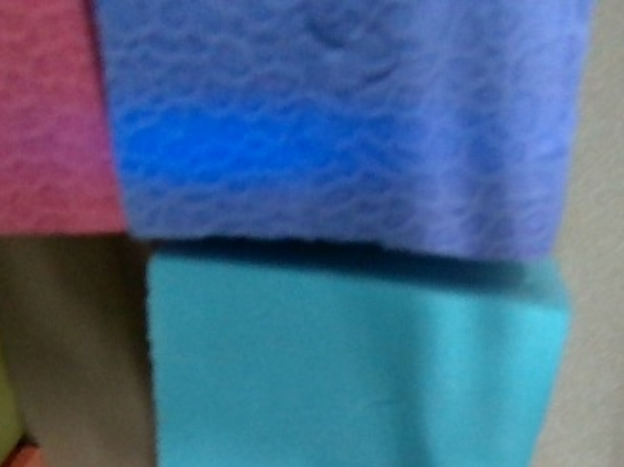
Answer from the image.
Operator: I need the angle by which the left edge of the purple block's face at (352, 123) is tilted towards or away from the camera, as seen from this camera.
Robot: 6 deg away from the camera
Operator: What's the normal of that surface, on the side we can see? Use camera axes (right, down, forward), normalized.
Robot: x=-0.15, y=0.26, z=-0.95
